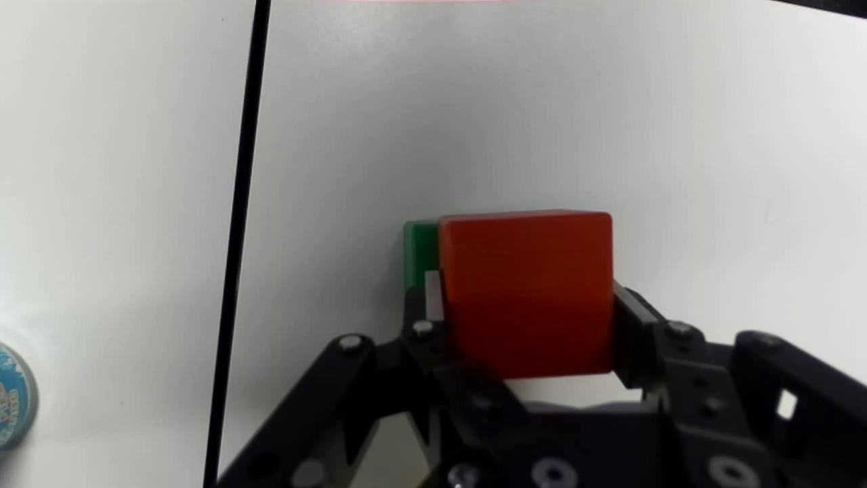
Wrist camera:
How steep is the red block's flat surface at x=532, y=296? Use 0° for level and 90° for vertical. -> 5°
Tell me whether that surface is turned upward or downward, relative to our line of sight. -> down
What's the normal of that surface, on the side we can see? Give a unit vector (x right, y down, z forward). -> [0.02, 0.08, -1.00]
